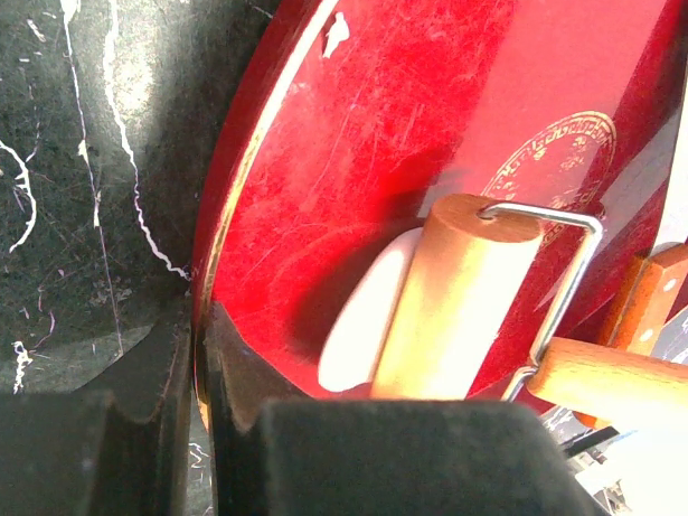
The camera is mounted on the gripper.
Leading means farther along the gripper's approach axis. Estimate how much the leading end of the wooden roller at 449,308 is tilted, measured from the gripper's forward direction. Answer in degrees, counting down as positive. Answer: -68
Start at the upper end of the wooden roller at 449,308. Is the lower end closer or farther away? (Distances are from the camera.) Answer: farther away
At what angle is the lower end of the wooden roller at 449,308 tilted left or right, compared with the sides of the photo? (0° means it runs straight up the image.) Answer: left by 23°
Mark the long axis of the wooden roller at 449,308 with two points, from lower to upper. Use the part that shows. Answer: 404,413 and 494,200
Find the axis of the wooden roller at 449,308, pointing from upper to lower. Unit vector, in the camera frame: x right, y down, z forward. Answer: (-0.23, 0.87, 0.44)
